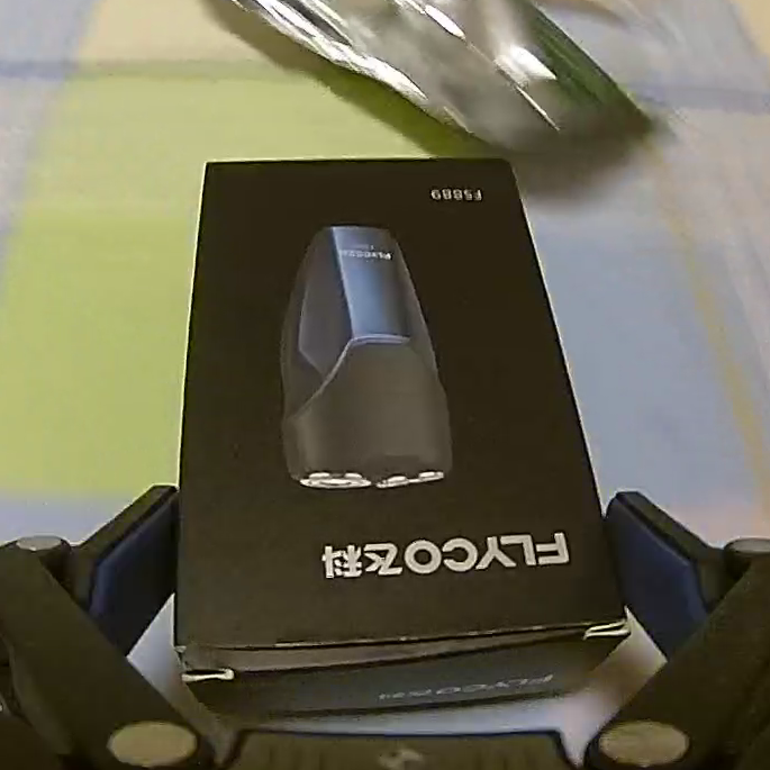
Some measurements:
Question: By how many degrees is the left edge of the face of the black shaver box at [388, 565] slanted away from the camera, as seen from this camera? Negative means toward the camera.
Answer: -2

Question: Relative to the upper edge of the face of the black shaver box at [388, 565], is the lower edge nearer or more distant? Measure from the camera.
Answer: Nearer.

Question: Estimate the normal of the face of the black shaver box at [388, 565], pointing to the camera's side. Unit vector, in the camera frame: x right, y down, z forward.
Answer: (0.04, -0.54, -0.84)

